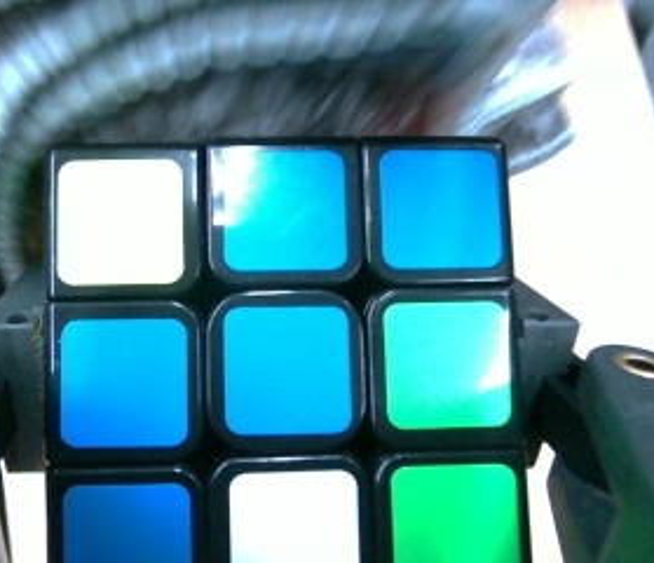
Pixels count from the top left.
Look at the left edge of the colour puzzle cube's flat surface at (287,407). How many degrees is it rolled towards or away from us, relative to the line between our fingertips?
2° away.
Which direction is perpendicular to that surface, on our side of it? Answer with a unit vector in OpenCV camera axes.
[0.18, -0.03, -0.98]
